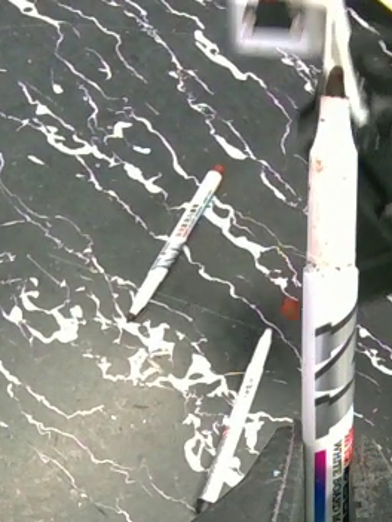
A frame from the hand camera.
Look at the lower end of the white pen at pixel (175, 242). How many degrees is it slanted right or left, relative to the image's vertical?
Left by 31°.
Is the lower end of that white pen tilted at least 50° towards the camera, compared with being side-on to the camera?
No.
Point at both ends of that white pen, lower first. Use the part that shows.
(129, 319) and (221, 165)
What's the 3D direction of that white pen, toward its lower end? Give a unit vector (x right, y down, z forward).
[-0.44, 0.77, -0.47]
